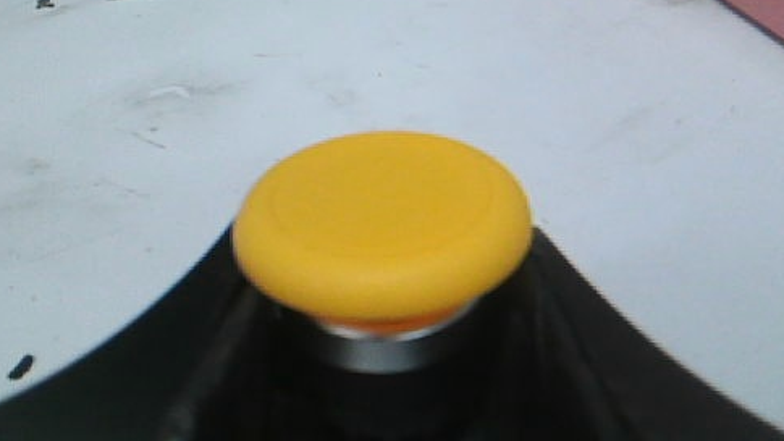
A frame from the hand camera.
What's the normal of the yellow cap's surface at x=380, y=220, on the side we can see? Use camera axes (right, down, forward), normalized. (0.02, -0.77, -0.64)
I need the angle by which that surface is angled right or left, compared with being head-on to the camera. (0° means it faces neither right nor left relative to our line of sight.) 1° right
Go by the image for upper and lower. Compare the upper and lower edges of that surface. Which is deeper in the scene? upper
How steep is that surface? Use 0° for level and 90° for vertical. 11°
